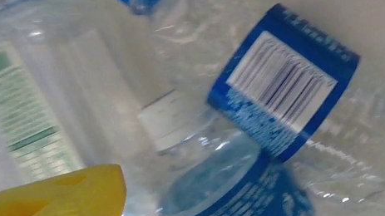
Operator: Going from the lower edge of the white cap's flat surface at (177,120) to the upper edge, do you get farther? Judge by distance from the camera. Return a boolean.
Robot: False
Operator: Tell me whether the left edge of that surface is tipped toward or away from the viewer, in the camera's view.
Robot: Away.
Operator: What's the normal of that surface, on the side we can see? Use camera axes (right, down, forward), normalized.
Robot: [-0.20, 0.43, -0.88]
